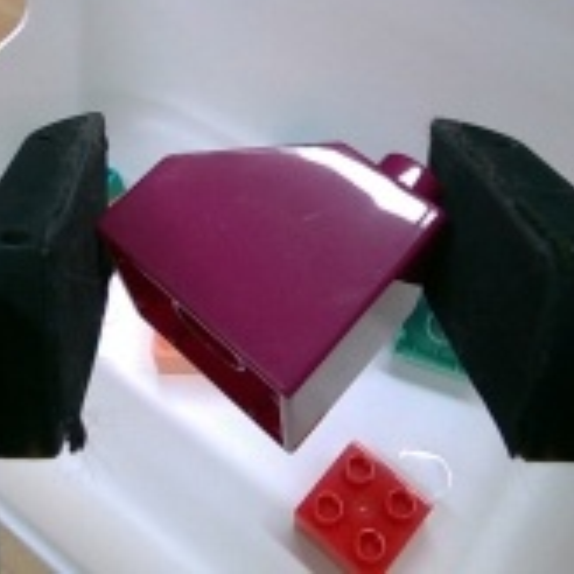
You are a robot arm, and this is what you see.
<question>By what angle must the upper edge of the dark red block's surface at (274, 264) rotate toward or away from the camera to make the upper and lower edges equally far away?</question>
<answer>Turn it toward the camera by 28°</answer>
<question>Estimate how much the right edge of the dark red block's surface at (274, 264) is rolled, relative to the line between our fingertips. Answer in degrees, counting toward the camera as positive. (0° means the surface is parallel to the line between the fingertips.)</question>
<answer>5</answer>
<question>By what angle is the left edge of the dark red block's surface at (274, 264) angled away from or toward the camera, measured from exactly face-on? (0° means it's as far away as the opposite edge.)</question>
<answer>0°</answer>
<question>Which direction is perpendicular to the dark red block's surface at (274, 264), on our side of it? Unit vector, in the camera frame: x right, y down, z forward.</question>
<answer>(0.01, -0.45, -0.89)</answer>
